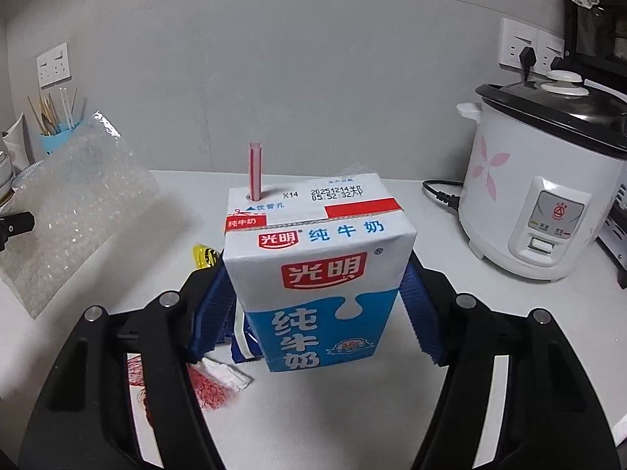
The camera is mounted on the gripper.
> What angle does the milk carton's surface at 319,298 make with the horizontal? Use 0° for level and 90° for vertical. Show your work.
Normal (right, down, forward): (0.18, 0.67, -0.72)
Up: (0.00, -0.76, -0.65)
Result: 88°
